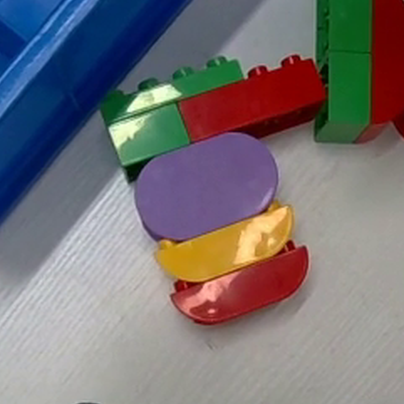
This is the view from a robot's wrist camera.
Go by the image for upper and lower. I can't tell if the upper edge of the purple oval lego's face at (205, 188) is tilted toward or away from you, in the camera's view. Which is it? away
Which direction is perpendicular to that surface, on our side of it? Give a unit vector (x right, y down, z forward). [0.02, -0.20, -0.98]
